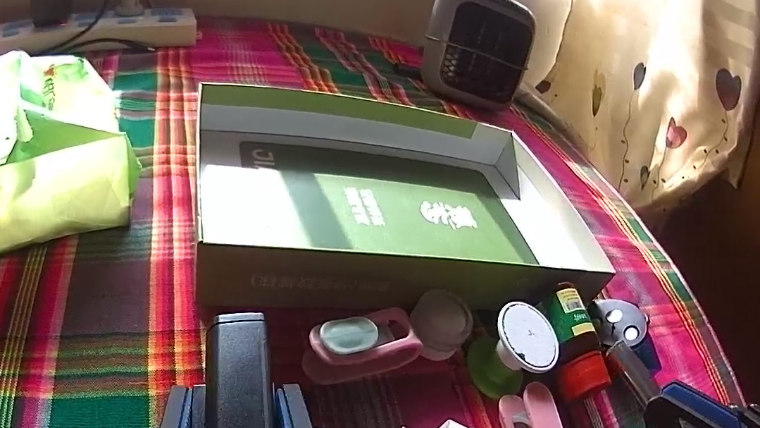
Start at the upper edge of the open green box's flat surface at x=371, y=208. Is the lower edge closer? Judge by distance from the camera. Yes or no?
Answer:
Yes
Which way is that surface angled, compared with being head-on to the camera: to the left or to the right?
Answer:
Right
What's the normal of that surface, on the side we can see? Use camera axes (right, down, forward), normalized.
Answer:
(0.33, -0.74, -0.58)
